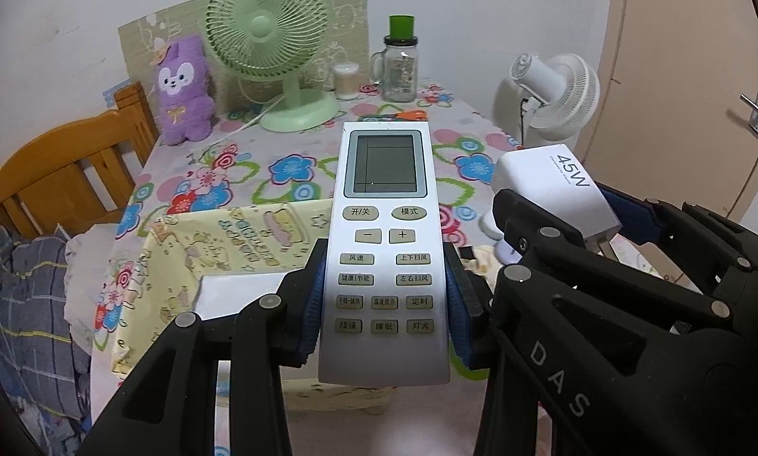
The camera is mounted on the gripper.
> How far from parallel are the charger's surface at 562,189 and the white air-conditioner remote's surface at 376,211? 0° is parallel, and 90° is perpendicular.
6 degrees
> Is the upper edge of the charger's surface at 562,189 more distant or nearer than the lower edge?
More distant
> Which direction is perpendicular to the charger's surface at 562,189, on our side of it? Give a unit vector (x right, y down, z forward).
x=-0.10, y=-0.52, z=-0.85
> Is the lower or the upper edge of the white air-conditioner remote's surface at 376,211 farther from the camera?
Upper
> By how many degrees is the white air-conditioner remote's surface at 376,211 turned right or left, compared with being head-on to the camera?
Left by 1 degree
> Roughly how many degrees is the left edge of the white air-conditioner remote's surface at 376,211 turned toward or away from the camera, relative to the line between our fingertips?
Away by 1 degree
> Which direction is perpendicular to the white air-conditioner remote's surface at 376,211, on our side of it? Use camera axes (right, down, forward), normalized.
x=-0.02, y=-0.47, z=-0.88
